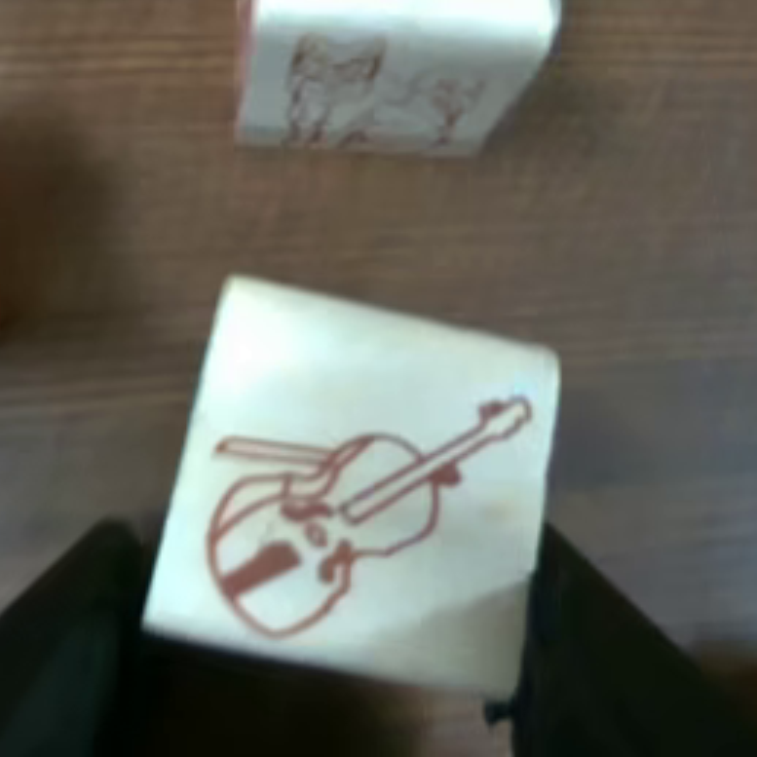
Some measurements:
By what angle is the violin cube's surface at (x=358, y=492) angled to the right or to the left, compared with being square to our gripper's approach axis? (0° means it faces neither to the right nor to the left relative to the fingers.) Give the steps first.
Normal (right, down, forward): [0.12, -0.12, -0.99]
Fingers: [-0.04, -0.57, 0.82]
Result: right by 5°

